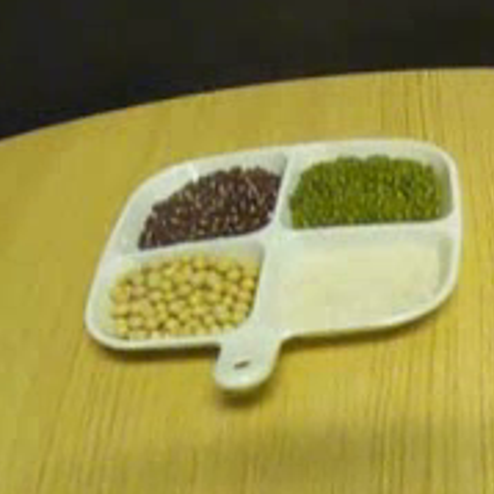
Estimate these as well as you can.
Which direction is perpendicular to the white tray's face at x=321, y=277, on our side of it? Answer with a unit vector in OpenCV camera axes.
[-0.26, -0.75, -0.61]
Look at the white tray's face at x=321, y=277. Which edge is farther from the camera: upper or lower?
upper
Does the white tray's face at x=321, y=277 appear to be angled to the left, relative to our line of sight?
yep
